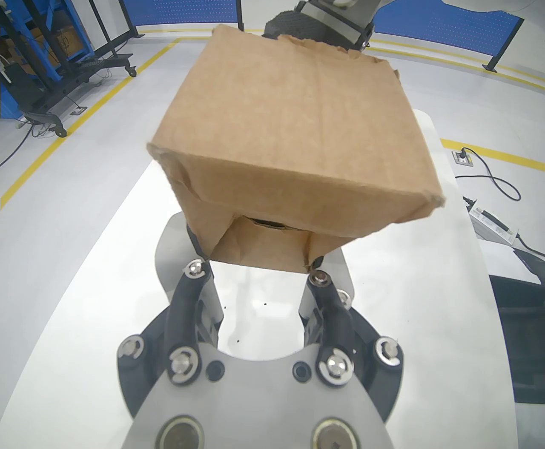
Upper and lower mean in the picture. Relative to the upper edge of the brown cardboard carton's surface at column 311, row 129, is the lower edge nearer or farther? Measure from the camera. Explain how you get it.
Normal (right, down, forward): (0.14, -0.47, -0.87)
Result: Nearer.
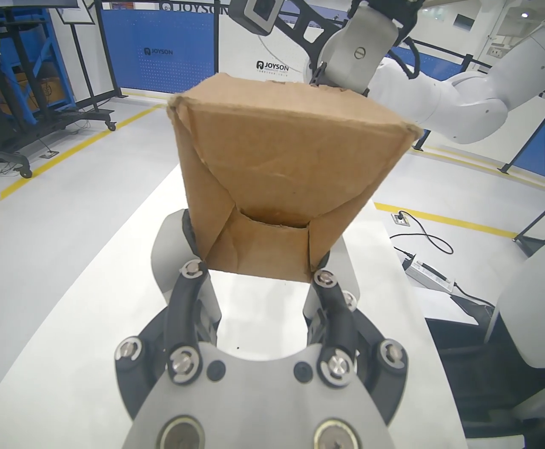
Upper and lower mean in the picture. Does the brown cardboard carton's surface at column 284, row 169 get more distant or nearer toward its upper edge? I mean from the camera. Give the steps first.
Normal (right, down, forward): (-0.05, 0.68, -0.74)
Result: Nearer.
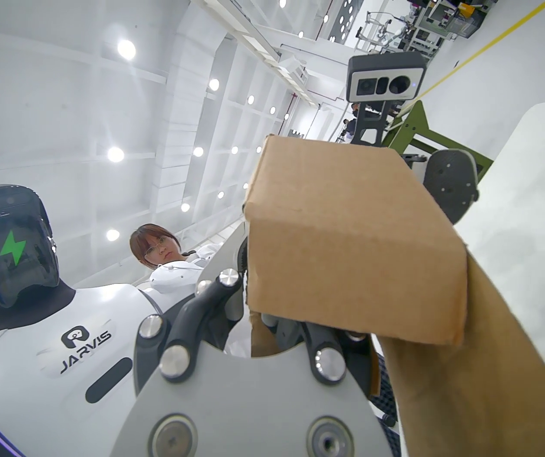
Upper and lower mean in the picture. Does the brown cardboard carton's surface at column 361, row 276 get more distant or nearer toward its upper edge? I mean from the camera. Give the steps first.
Normal (right, down, forward): (-0.12, 0.14, -0.98)
Result: Nearer.
